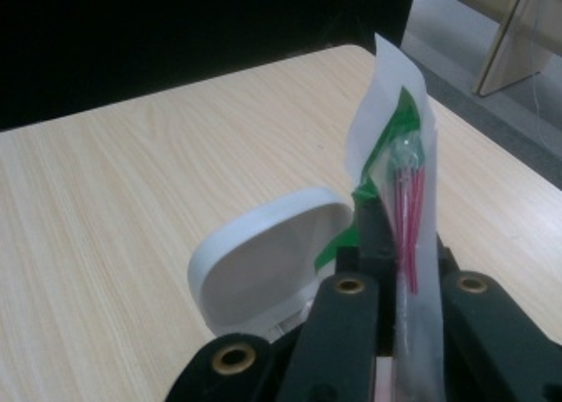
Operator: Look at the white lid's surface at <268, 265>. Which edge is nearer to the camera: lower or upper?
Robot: upper
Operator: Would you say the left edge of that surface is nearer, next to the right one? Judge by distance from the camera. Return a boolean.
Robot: true
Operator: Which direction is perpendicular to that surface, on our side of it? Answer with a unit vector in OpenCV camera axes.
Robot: (0.52, 0.65, -0.55)
